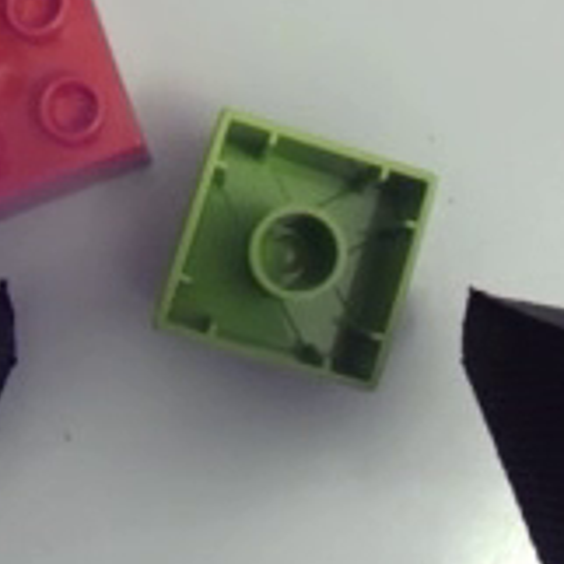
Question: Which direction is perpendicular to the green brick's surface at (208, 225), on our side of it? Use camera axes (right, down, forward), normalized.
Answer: [0.17, -0.06, -0.98]

